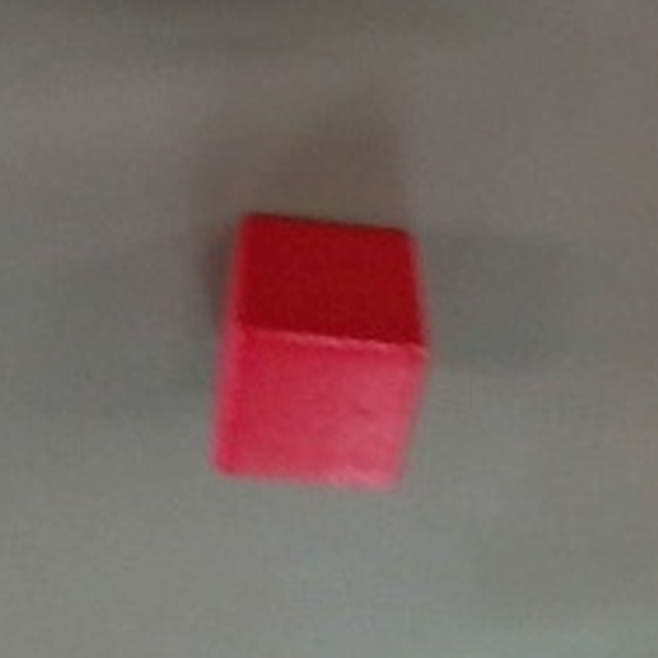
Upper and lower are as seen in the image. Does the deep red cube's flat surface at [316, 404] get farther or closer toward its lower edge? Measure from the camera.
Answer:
Farther.
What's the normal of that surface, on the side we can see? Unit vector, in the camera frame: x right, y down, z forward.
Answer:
x=0.00, y=0.65, z=-0.76
